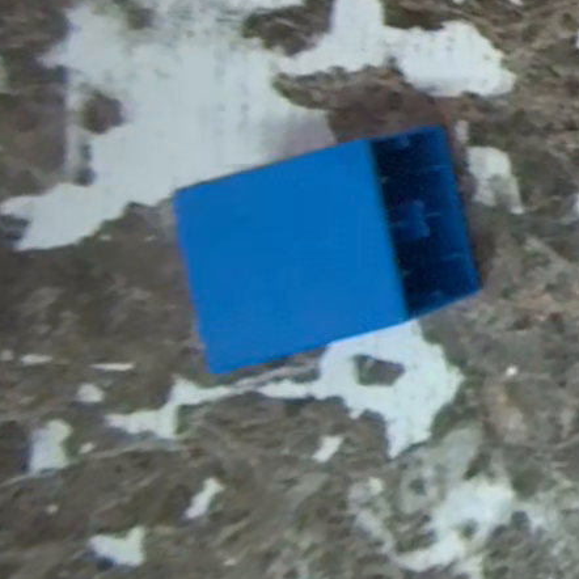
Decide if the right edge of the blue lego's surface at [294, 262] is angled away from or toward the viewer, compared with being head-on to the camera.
toward the viewer

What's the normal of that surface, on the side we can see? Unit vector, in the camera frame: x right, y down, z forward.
[-0.74, 0.22, -0.63]

